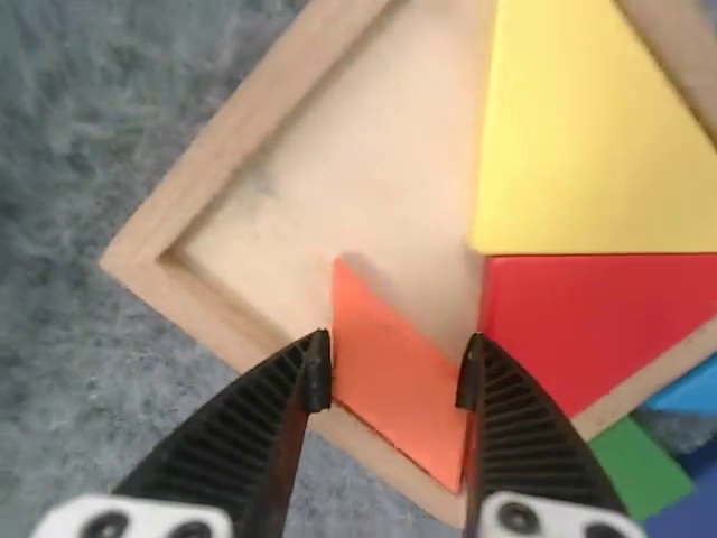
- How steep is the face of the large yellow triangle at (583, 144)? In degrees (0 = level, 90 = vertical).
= 2°
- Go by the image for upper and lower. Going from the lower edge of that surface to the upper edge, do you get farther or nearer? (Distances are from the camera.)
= nearer
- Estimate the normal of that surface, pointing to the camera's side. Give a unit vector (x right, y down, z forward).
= x=0.01, y=0.35, z=-0.94
